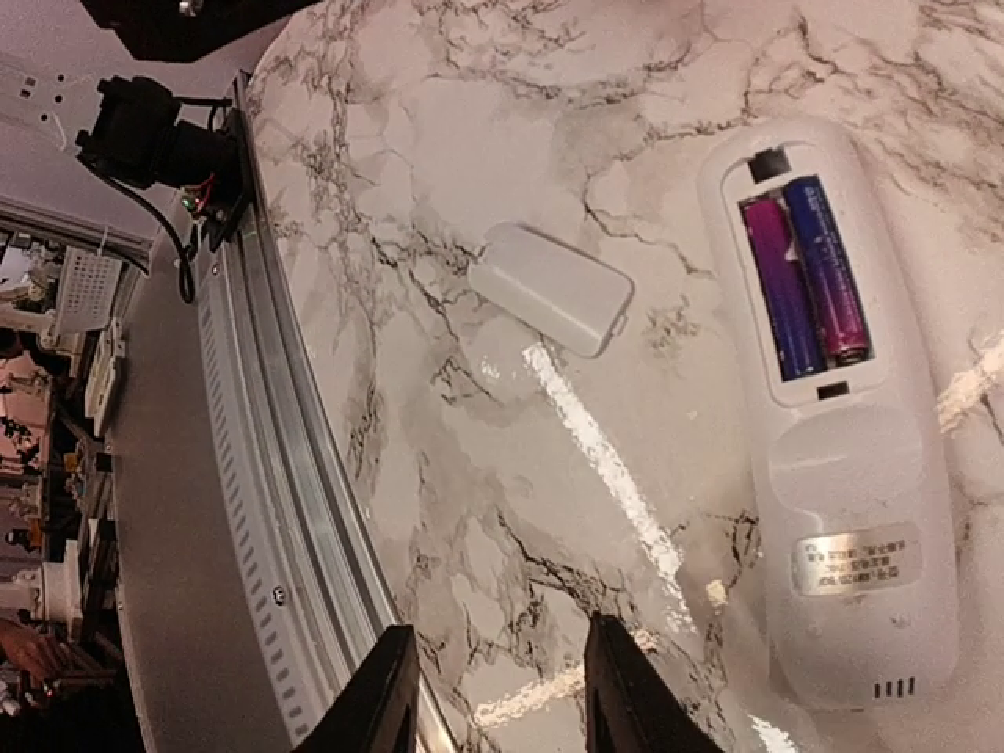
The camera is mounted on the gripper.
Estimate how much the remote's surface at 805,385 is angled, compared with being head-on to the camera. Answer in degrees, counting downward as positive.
-10
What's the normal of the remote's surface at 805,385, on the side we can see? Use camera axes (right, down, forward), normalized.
x=-0.63, y=-0.19, z=-0.75
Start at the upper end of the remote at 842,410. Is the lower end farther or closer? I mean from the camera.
closer
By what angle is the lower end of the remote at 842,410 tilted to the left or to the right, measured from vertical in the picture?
right by 10°
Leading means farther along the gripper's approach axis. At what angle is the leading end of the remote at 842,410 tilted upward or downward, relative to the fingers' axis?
up by 46°
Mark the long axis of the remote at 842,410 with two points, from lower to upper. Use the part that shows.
860,710 and 761,124
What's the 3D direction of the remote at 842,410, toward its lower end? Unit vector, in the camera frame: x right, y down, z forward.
x=0.04, y=0.96, z=-0.29
